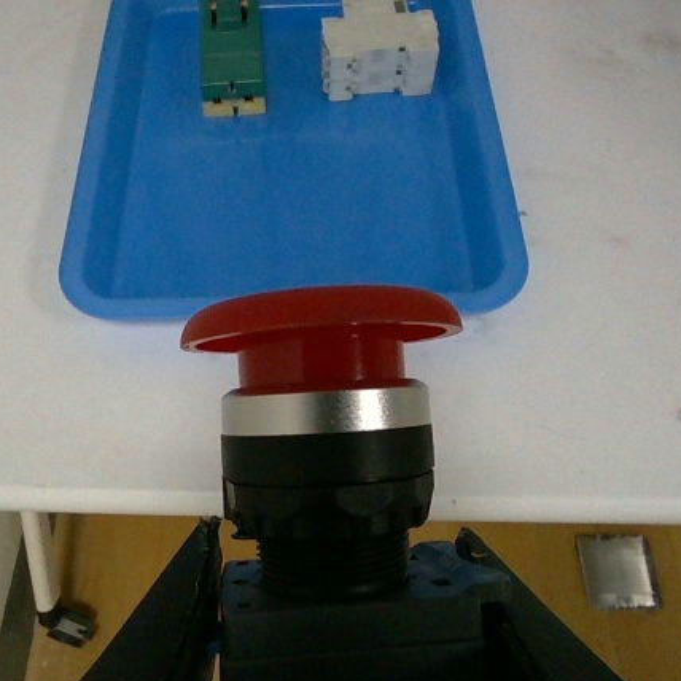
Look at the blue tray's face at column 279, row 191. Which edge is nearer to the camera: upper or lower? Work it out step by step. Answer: Normal (right, down, forward): x=0.05, y=-0.51, z=-0.86
Result: The lower edge
